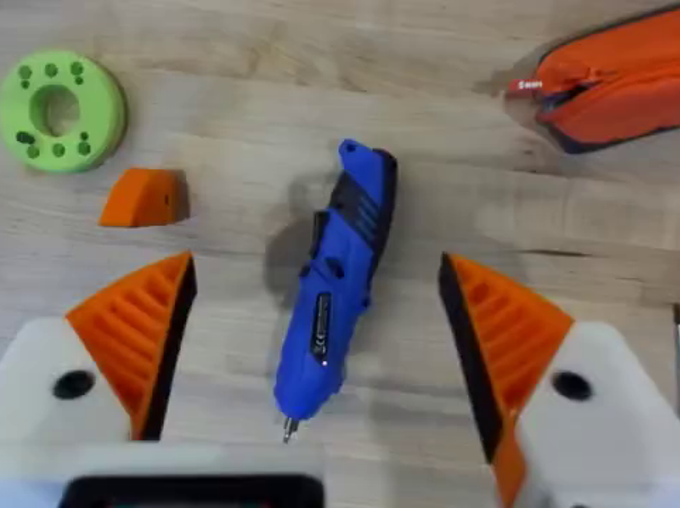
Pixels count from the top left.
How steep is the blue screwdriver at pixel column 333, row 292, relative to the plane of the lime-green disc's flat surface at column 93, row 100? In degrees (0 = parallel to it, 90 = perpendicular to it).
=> 3 degrees
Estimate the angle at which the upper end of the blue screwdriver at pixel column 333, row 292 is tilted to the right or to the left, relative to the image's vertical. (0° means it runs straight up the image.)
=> 18 degrees right
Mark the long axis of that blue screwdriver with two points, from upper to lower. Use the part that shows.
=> column 380, row 148 and column 284, row 442
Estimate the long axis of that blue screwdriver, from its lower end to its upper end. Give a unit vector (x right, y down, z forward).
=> (0.31, -0.95, -0.03)
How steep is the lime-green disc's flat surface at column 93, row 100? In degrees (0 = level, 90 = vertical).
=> 1 degree
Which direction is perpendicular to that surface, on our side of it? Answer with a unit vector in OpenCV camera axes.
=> (0.01, 0.09, -1.00)
